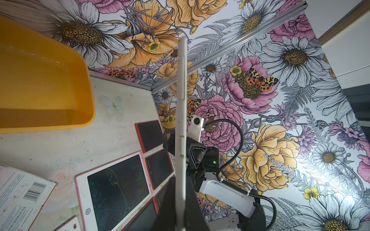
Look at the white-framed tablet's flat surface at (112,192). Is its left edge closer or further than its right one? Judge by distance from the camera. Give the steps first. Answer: Normal (right, down, forward): x=0.88, y=-0.34, z=-0.32
Result: closer
